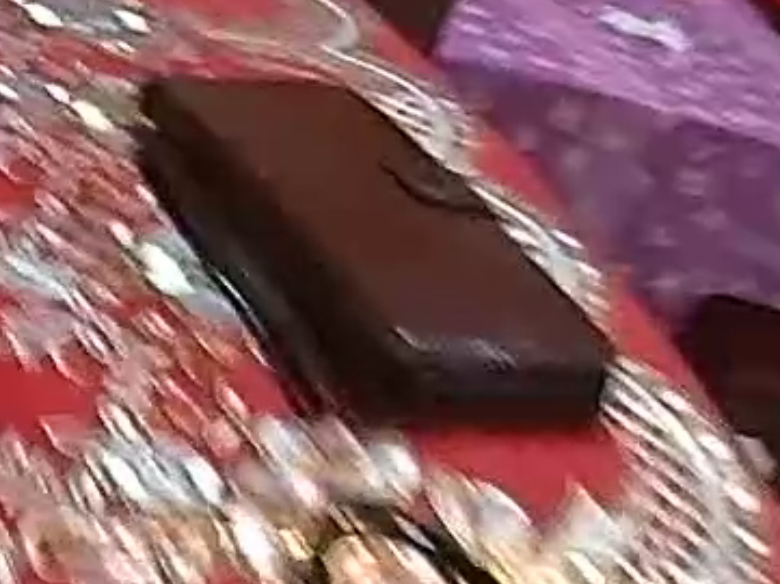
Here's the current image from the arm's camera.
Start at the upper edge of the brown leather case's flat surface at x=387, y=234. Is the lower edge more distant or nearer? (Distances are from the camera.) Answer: nearer
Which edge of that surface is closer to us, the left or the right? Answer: the left edge
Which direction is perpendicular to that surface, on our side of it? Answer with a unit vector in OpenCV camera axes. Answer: x=0.26, y=-0.86, z=-0.45
